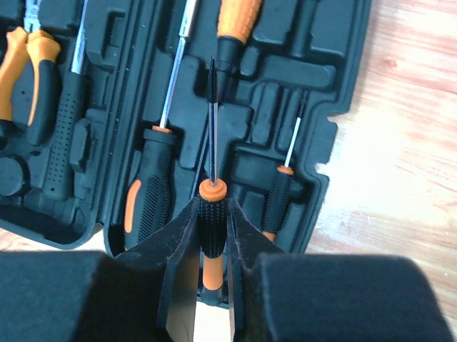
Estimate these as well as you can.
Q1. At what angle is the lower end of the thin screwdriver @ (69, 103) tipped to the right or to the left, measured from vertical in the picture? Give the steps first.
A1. Ends: lower (52, 199); upper (88, 0)
Result: 10° to the left

